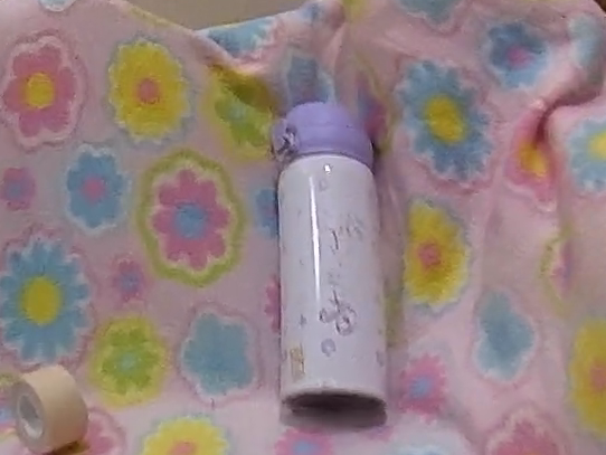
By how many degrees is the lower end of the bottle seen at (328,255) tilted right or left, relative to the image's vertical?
Right by 1 deg.

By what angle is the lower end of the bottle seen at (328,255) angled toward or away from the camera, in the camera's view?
Toward by 26 deg.

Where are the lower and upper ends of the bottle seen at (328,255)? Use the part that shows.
(328,409) and (320,103)

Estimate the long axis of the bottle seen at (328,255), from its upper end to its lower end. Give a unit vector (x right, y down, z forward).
(0.00, 0.89, -0.45)

